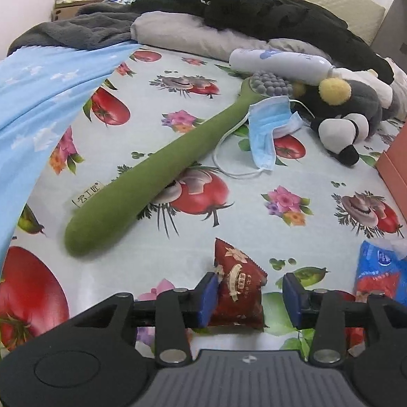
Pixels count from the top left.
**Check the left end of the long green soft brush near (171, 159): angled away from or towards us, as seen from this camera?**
towards

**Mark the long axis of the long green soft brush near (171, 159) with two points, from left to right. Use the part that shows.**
(72, 257) and (284, 75)

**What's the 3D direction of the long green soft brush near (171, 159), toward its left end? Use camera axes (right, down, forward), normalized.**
[-0.49, 0.60, -0.63]

